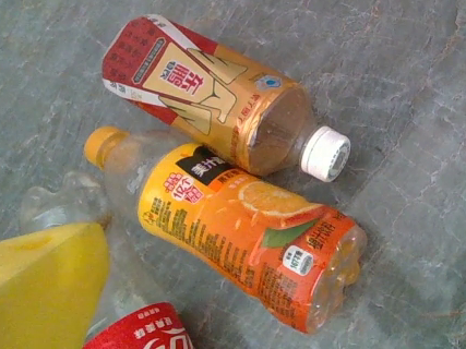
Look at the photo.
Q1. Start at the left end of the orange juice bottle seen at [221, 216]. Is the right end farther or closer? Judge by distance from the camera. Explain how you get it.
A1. Ends: right [351, 291]; left [88, 138]
Axis, left to right (right, down, forward): [0.74, 0.39, -0.55]
Result: closer

